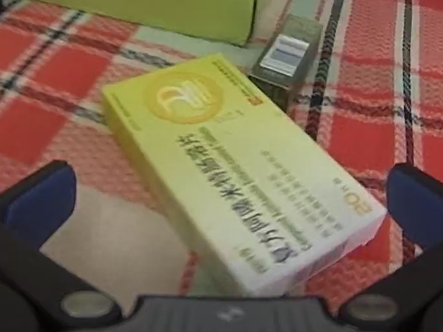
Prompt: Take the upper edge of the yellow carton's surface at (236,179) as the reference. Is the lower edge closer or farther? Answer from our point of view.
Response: closer

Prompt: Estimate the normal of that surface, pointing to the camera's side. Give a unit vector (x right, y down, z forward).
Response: [0.08, -0.66, -0.75]

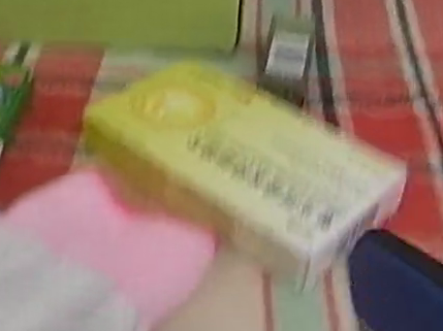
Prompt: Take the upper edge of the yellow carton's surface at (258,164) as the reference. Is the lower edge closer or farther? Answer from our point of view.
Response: closer

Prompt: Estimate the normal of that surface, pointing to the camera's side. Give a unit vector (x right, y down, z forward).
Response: [0.06, -0.77, -0.63]

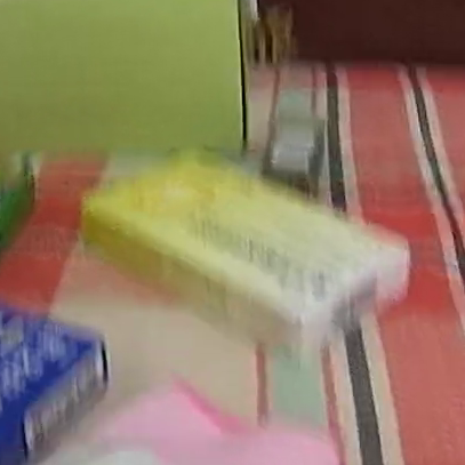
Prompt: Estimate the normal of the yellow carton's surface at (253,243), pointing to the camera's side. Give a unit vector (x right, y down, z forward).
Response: [-0.01, -0.86, -0.51]

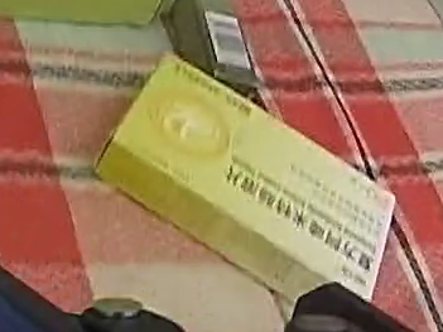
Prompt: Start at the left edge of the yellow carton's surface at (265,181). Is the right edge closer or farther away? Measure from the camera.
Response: farther away

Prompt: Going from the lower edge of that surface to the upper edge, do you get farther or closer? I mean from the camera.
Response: farther

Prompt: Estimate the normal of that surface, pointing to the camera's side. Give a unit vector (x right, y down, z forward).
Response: [0.44, -0.64, -0.63]

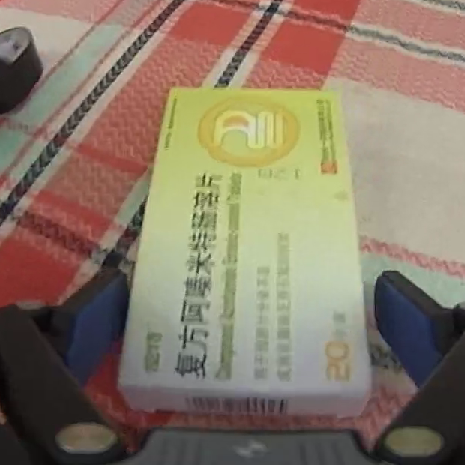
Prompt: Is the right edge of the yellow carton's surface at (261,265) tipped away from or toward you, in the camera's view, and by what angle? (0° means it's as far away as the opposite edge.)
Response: 0°

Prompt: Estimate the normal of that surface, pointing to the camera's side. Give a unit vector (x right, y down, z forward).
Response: [-0.04, -0.57, -0.82]

